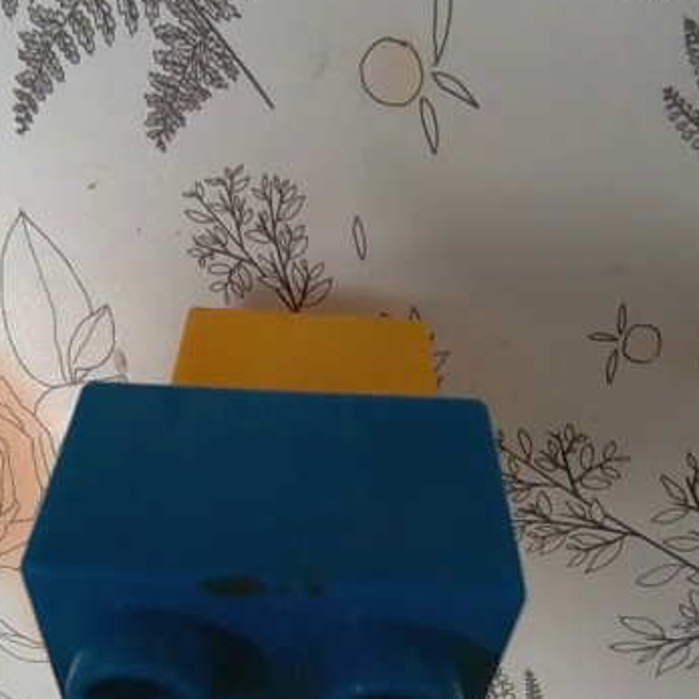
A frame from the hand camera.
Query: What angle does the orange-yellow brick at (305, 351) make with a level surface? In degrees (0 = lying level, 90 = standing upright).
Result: 2°
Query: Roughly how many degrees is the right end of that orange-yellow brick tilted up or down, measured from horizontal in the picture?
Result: down by 3°
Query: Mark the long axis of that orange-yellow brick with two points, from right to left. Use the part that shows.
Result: (439, 359) and (173, 344)
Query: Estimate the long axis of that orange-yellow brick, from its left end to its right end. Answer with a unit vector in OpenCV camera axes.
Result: [1.00, 0.06, 0.02]
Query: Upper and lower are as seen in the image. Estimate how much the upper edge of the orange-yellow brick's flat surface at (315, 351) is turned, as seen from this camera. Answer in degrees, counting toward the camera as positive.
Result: -57
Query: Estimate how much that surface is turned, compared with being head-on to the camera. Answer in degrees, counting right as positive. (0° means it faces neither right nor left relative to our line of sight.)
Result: 4
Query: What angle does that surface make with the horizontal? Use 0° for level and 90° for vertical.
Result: 72°
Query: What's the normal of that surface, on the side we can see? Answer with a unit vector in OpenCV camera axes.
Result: [0.07, -0.84, -0.54]
